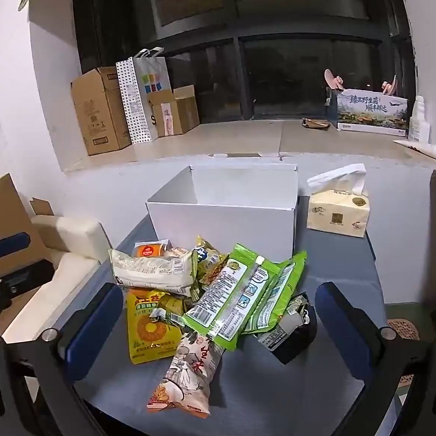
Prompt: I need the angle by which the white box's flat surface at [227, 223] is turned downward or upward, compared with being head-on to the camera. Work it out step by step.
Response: Normal (right, down, forward): (-0.32, 0.56, -0.77)
Result: downward by 37°

